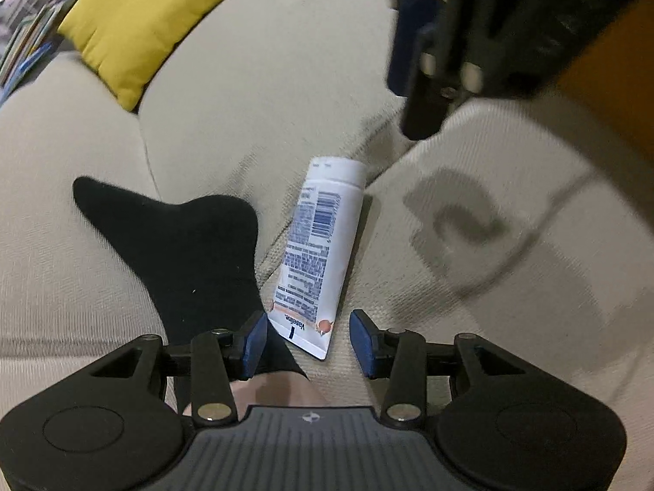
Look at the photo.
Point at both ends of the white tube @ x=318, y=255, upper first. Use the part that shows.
x=343, y=157 and x=292, y=352

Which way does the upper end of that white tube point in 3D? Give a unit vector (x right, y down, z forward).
x=0.25, y=-0.96, z=-0.10

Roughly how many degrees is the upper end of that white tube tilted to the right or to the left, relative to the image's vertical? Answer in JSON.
{"direction": "right", "degrees": 15}

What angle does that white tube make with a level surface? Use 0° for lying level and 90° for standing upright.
14 deg

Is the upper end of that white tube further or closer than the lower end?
closer

